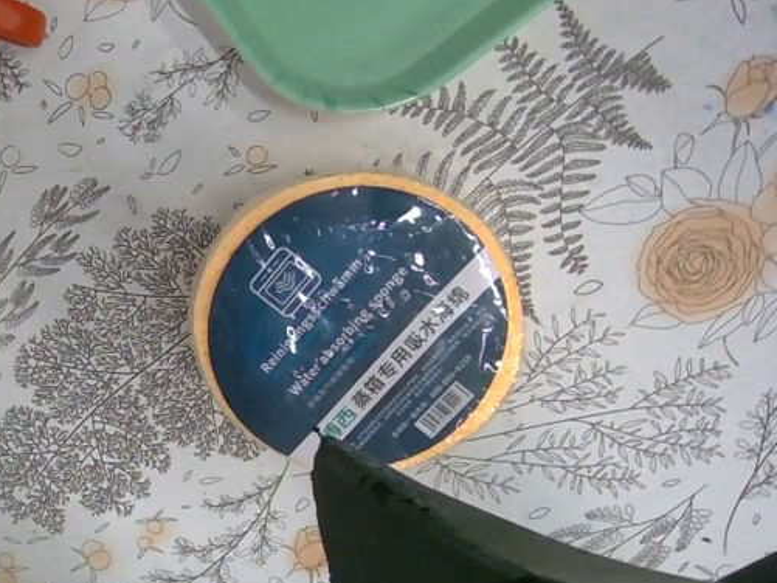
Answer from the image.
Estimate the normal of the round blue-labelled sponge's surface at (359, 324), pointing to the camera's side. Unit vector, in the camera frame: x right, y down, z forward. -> (0.21, 0.13, -0.97)
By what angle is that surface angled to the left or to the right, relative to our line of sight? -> 10° to the right
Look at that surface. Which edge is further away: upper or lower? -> The lower edge
